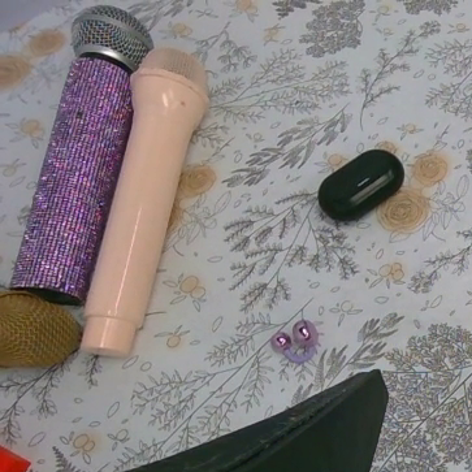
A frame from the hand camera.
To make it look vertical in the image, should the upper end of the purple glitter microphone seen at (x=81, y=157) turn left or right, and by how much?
turn it 13 degrees left

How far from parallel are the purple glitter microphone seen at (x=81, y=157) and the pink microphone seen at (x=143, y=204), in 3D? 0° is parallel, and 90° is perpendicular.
4 degrees

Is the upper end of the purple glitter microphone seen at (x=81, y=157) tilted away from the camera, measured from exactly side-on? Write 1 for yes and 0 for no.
1

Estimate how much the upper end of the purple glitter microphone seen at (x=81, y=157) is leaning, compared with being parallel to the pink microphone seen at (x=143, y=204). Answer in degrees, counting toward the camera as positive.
-4

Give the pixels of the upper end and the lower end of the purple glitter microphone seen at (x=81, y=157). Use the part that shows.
(x=115, y=8) and (x=47, y=301)

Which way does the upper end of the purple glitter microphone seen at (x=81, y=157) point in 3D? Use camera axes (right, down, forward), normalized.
[0.13, -0.90, 0.42]

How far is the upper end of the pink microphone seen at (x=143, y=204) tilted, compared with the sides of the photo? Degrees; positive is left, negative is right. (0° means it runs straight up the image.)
-14

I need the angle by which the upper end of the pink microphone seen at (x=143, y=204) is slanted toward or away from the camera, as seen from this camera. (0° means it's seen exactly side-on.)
24 degrees away

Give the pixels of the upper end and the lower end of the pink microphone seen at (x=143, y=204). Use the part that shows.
(x=180, y=51) and (x=106, y=355)

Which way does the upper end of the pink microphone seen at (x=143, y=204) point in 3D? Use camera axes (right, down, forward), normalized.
[0.18, -0.91, 0.37]

